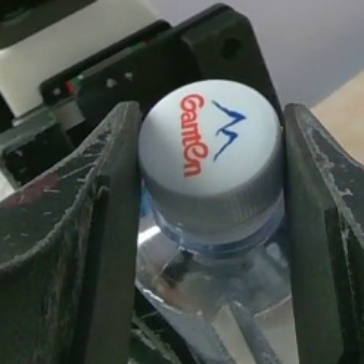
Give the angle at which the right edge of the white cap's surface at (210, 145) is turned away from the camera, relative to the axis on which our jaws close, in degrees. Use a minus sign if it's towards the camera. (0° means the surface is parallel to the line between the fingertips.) -4
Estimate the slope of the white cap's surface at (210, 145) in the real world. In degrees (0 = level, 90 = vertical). 40 degrees
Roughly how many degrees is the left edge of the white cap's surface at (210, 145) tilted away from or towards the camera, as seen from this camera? Away by 6 degrees
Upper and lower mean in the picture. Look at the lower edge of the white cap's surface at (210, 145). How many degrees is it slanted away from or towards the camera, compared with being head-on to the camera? Towards by 34 degrees
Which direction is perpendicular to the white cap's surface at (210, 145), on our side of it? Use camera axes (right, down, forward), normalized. (-0.12, -0.51, -0.85)
